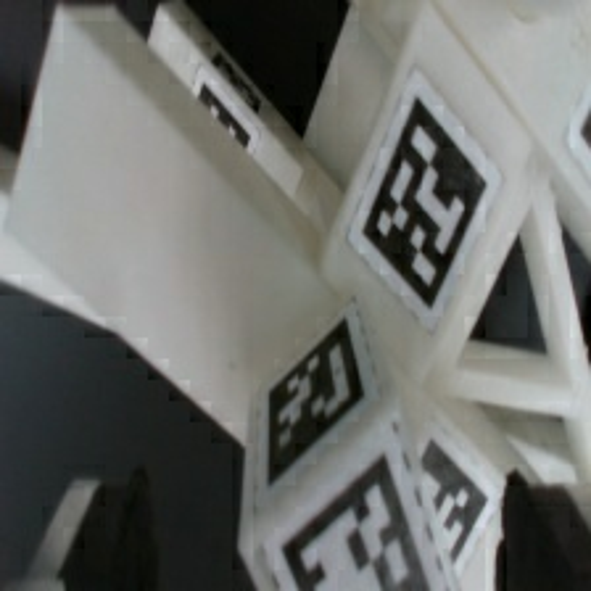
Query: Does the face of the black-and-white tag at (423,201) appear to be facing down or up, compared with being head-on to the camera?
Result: down
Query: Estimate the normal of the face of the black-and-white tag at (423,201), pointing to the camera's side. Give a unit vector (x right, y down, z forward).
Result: x=0.04, y=0.35, z=-0.94
